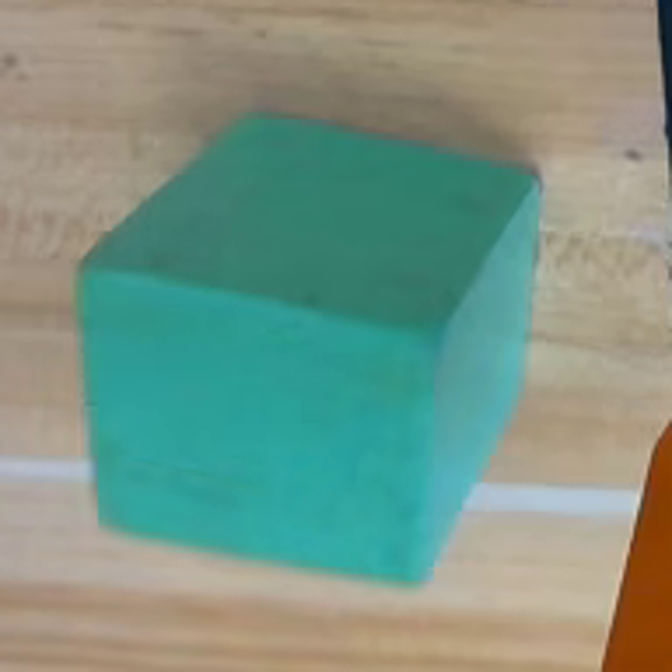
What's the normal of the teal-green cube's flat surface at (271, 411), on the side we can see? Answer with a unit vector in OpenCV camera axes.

[-0.38, 0.54, -0.75]

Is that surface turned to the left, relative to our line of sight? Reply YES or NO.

YES

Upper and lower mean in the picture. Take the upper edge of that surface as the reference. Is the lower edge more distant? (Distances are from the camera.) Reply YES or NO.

YES

